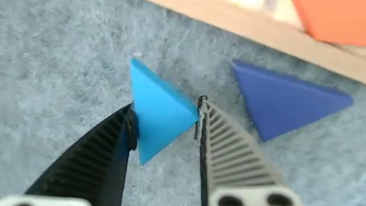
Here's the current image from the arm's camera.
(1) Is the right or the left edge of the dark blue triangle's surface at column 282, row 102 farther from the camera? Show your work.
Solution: Normal (right, down, forward): x=0.14, y=0.55, z=-0.82
Result: the right edge
